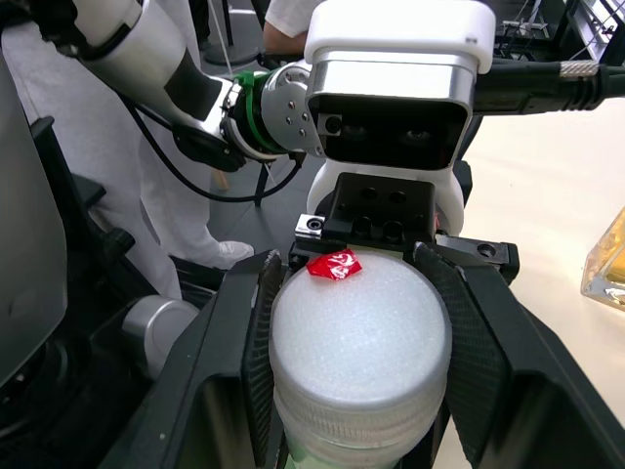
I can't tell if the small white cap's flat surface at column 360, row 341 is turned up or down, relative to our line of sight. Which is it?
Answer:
Up.
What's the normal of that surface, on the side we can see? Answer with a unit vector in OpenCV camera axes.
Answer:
x=-0.07, y=-0.67, z=-0.74
